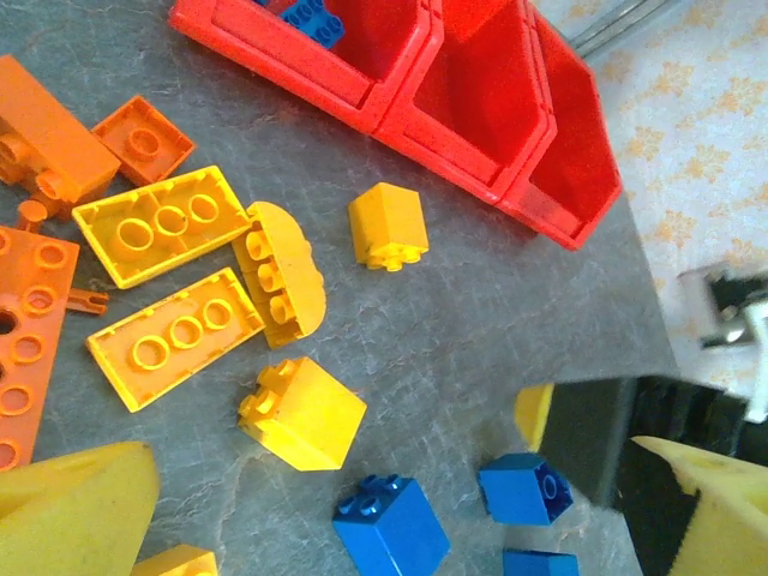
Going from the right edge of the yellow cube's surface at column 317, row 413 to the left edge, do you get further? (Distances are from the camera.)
No.
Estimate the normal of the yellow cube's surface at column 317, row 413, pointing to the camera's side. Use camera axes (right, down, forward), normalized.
x=0.66, y=-0.29, z=-0.69
